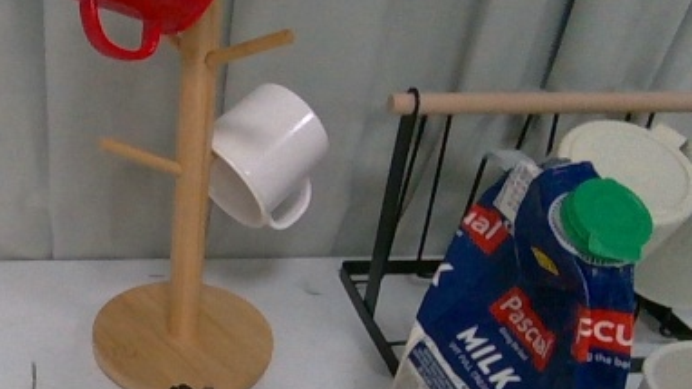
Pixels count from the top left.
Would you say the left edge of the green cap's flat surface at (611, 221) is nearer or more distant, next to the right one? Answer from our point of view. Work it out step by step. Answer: Normal (right, down, forward): x=0.16, y=-0.47, z=-0.86
Result: Nearer.
